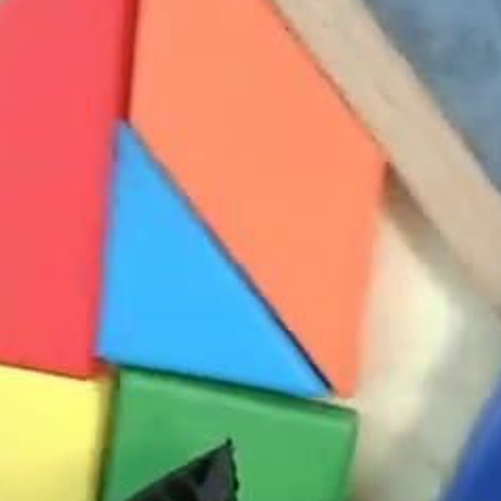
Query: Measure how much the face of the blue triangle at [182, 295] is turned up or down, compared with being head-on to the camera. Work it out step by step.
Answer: Normal (right, down, forward): x=-0.19, y=0.13, z=-0.97
Result: 11° down
